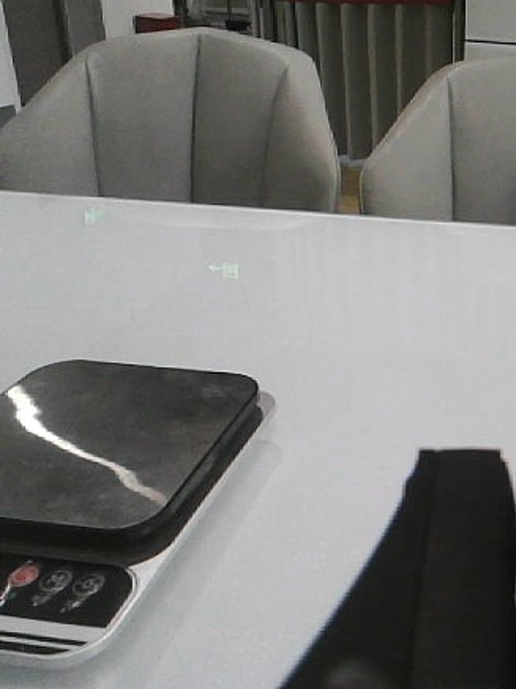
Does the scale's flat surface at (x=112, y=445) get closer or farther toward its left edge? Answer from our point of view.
Farther

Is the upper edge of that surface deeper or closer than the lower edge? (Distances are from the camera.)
Deeper

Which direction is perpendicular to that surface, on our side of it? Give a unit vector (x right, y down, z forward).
[-0.10, -0.89, -0.44]

